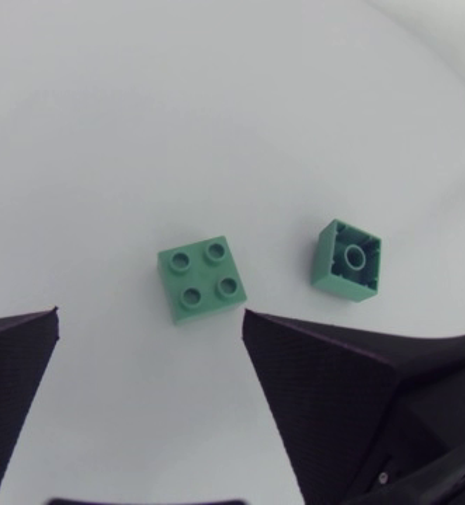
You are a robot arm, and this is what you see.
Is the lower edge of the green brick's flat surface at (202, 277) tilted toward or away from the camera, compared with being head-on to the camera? toward the camera
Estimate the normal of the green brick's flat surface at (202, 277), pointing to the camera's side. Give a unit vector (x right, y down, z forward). x=0.20, y=-0.33, z=-0.92
